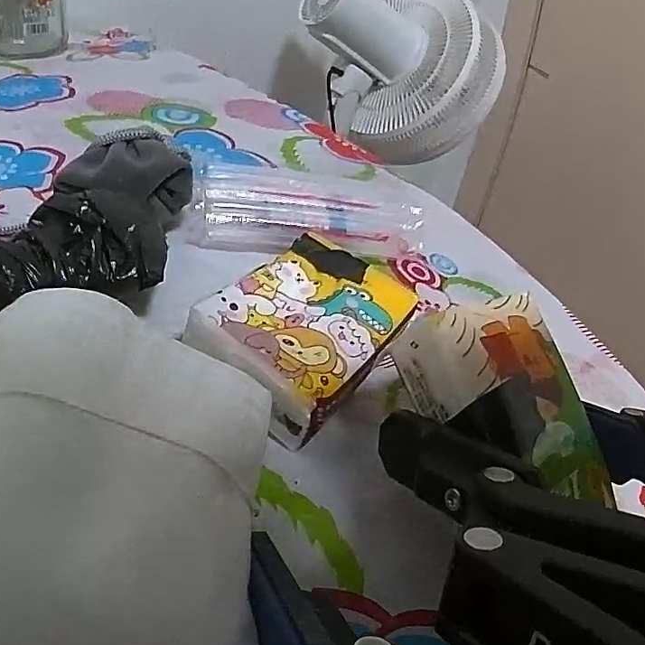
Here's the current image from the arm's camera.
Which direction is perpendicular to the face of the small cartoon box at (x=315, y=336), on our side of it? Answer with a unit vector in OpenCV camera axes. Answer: x=0.26, y=-0.75, z=-0.61
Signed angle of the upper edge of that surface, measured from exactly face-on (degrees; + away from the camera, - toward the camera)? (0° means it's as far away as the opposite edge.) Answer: 49
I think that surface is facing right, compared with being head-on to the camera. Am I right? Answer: Yes
